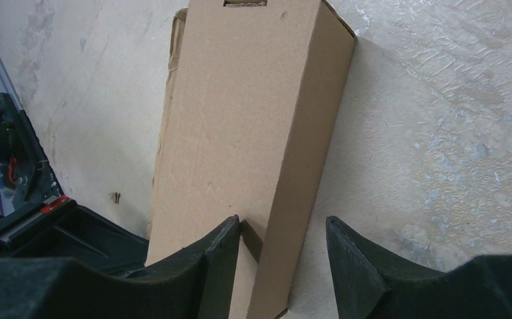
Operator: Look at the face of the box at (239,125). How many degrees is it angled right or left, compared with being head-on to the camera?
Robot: 41° left
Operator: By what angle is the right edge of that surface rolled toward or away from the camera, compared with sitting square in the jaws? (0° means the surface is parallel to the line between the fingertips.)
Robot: 31° toward
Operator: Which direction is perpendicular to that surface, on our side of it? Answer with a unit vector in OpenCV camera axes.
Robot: [-0.60, 0.00, -0.80]
